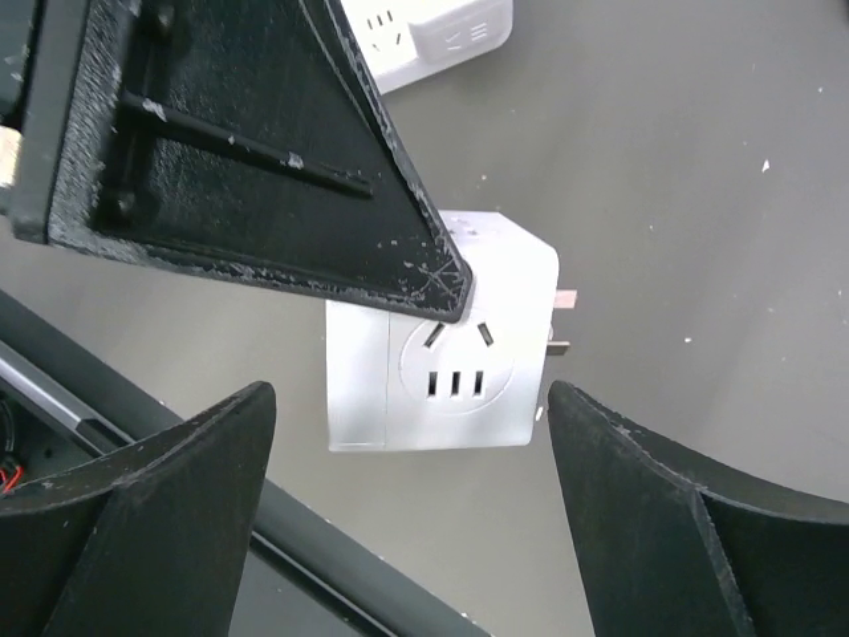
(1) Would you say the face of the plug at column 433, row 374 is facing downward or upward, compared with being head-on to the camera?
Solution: downward
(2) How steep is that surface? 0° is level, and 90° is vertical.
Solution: 30 degrees
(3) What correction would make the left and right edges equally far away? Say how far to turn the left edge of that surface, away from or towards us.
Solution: turn it 5 degrees away from us
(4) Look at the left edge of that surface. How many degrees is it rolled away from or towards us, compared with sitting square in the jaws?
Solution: 3 degrees towards us
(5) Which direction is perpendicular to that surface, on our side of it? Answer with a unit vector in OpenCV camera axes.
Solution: [0.07, 0.31, -0.95]
